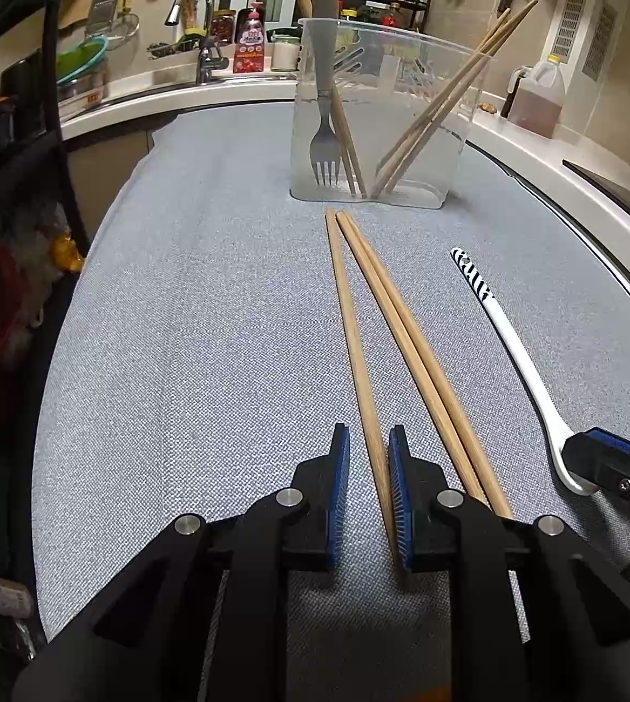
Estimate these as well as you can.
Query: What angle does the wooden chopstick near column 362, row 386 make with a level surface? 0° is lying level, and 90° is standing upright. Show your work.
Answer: Ends: lower column 399, row 562; upper column 328, row 208
Axis, upper to lower (right, down, forward): (0.08, 0.78, -0.62)
Up: (0.04, -0.62, -0.78)
Result: 1 degree
